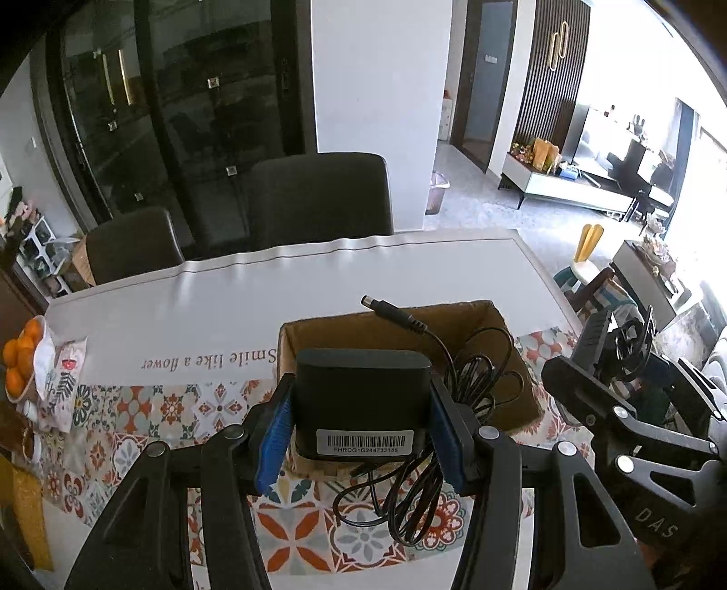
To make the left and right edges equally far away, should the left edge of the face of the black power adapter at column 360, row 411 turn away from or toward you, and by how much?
turn it away from me by 1 degree
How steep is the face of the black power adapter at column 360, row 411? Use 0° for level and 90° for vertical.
33 degrees
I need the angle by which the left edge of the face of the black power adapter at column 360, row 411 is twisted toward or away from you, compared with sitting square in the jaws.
0 degrees
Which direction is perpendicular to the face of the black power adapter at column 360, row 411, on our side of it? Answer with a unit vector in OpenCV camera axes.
(0.02, -0.12, -0.99)
